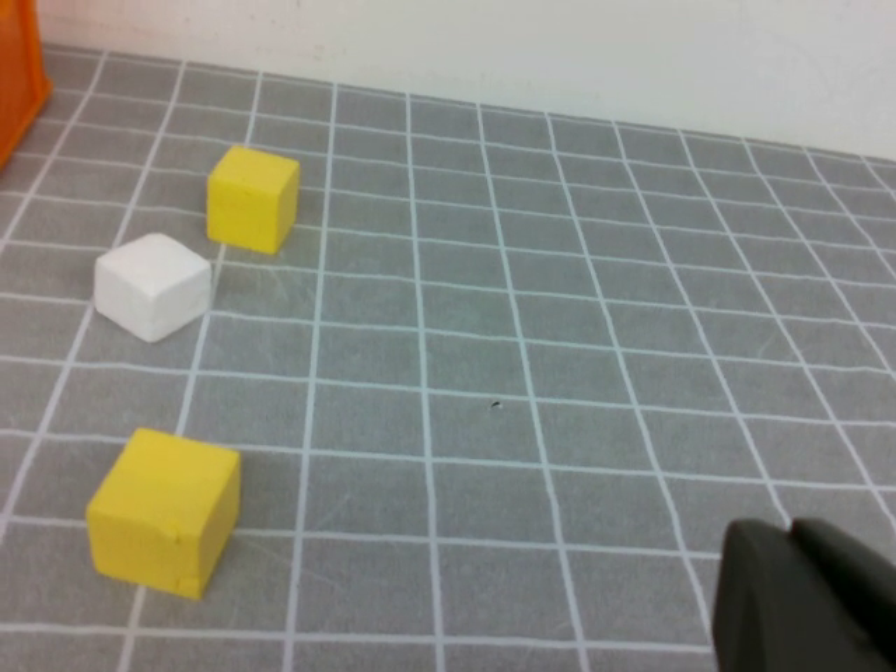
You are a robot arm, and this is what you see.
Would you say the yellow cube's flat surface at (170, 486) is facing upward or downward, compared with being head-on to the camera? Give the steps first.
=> Normal (right, down, forward): (0.24, -0.71, -0.66)
Result: upward
